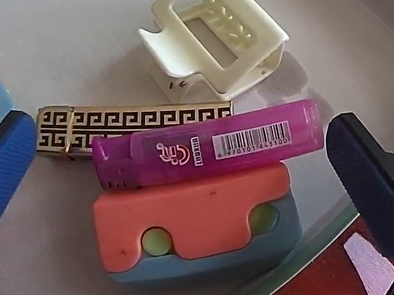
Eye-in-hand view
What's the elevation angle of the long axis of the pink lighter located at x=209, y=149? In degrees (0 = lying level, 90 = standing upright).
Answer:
0 degrees
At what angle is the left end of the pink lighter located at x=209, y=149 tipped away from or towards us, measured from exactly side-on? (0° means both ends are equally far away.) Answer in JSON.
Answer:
{"direction": "towards", "degrees": 2}
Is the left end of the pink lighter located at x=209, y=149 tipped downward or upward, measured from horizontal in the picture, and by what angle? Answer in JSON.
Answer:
{"direction": "down", "degrees": 12}
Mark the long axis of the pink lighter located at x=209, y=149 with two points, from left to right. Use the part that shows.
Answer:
x=94, y=167 and x=321, y=121
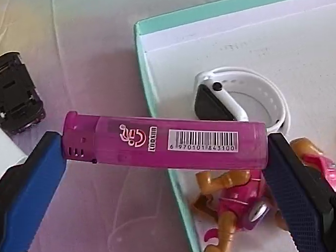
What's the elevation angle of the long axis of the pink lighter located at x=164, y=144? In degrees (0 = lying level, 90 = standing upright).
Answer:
4 degrees
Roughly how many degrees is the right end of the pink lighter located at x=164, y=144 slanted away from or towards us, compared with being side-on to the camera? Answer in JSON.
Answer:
{"direction": "towards", "degrees": 3}
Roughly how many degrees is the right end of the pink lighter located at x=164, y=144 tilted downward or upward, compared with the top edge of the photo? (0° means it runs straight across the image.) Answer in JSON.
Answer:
{"direction": "down", "degrees": 5}
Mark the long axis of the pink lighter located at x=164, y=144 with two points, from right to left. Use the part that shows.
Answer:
x=267, y=149 and x=61, y=132
